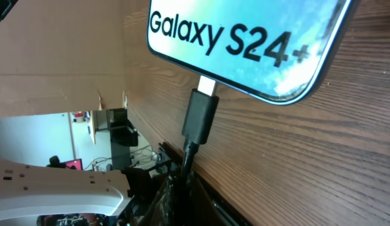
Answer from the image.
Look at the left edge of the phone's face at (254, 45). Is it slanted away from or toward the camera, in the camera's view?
away

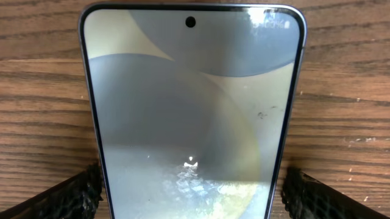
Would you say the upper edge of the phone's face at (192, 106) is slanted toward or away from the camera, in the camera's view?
toward

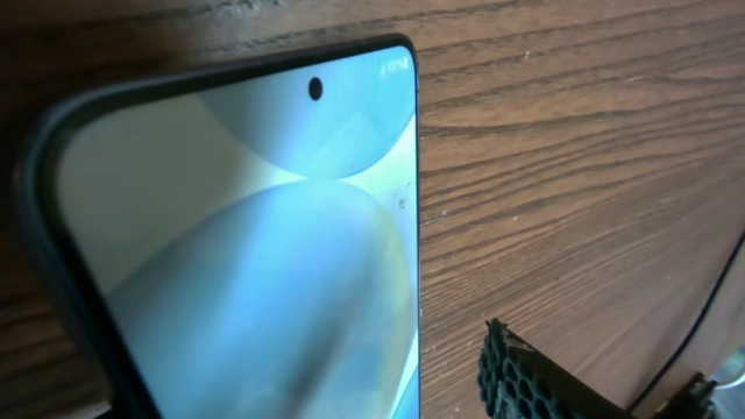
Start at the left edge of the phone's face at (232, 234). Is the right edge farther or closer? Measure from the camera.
farther

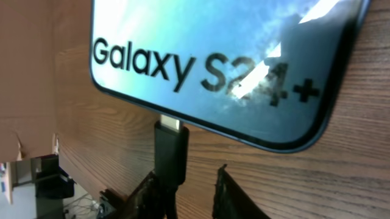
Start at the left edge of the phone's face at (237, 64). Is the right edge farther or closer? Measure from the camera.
closer

